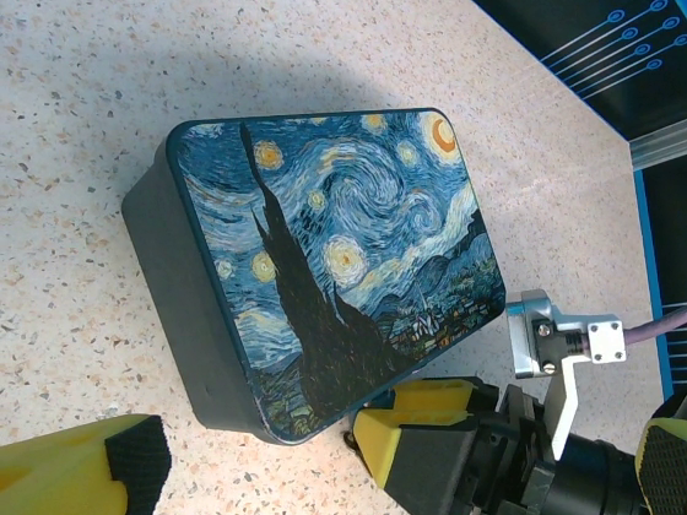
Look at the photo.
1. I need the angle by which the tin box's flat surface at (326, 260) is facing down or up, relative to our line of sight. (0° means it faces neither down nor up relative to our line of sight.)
14 degrees up
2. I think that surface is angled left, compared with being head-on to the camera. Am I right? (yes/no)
no
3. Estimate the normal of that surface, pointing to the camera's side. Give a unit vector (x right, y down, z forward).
(0.59, -0.21, -0.78)
